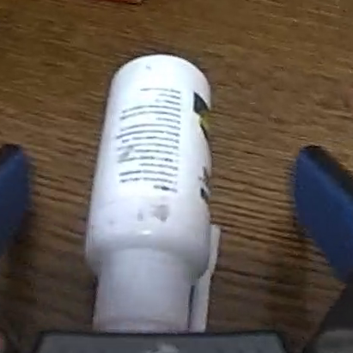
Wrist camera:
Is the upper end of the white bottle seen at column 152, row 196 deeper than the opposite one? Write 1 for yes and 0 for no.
1

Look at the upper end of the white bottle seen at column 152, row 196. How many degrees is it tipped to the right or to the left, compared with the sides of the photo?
3° right

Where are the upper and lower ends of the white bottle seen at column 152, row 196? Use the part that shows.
column 160, row 55 and column 144, row 335

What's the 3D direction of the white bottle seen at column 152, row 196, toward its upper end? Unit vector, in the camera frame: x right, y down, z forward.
(0.01, -0.66, 0.75)

